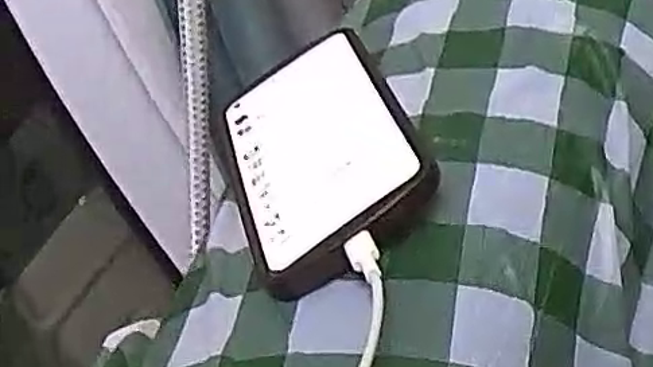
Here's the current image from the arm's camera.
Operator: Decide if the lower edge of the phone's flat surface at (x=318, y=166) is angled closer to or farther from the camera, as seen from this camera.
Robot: Closer.
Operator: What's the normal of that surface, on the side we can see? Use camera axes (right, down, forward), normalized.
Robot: [-0.45, -0.73, -0.51]
